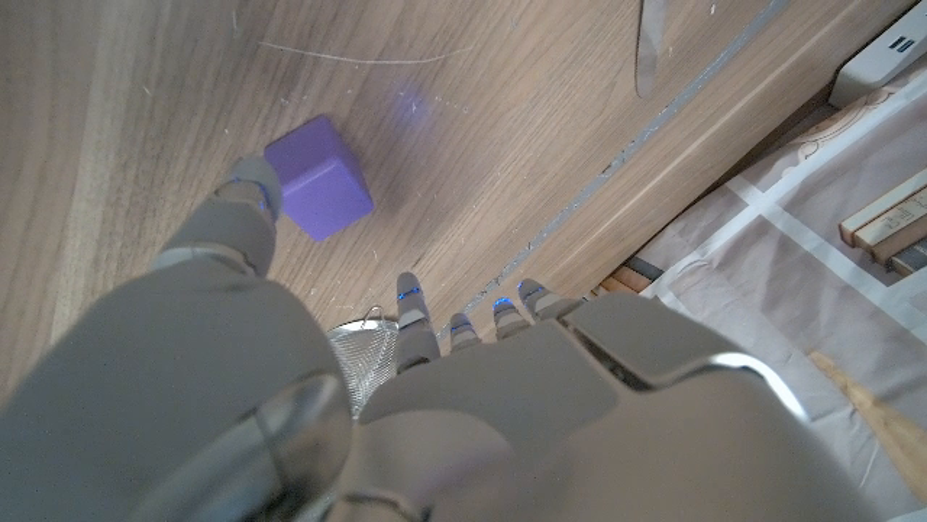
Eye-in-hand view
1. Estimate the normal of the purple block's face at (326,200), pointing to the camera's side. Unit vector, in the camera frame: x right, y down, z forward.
[0.40, 0.72, -0.56]
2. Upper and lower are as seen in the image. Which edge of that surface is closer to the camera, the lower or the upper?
Upper
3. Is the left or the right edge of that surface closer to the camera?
Left
